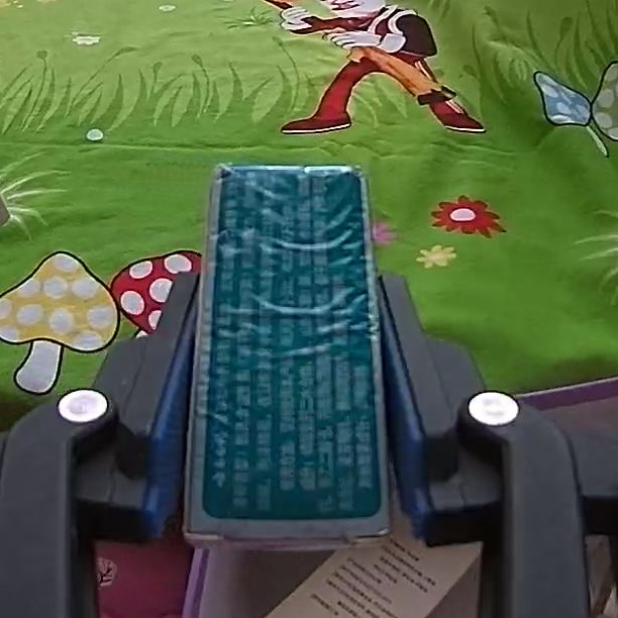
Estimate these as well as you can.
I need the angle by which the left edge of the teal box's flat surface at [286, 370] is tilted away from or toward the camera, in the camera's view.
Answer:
0 degrees
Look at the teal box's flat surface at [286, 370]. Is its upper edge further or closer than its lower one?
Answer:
further
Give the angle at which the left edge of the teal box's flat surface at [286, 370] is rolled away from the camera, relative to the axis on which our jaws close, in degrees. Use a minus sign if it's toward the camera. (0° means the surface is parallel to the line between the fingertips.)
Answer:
0
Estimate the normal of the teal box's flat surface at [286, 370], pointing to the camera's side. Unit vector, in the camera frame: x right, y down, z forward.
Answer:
x=0.03, y=-0.44, z=-0.90
